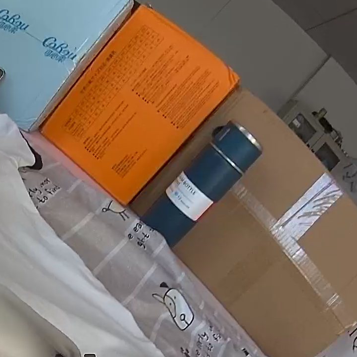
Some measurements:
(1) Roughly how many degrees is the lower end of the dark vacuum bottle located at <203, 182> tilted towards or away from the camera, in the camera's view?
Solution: 2° away from the camera
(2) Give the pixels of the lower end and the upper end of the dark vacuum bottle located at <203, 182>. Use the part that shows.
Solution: <157, 233> and <248, 131>
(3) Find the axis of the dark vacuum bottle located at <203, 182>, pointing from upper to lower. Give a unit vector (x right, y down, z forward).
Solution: (-0.66, 0.75, 0.08)
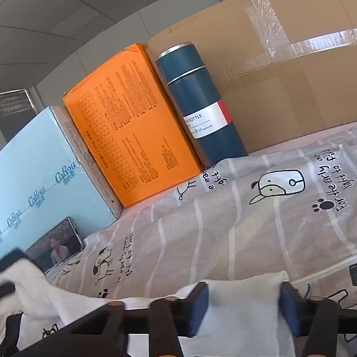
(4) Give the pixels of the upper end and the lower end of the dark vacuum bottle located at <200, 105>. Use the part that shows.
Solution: <170, 47> and <229, 163>
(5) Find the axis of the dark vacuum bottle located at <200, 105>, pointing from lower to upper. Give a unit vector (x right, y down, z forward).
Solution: (-0.49, -0.83, -0.27)
